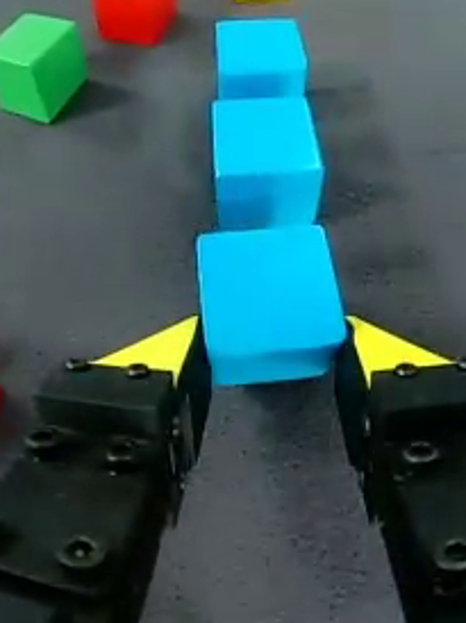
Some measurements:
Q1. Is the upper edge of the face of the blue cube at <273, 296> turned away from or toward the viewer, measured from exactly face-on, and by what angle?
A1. away by 22°

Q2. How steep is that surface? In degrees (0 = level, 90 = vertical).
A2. 1°

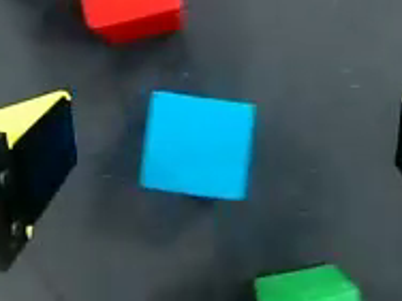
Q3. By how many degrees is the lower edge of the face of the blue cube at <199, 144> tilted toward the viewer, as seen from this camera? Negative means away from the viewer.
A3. -3

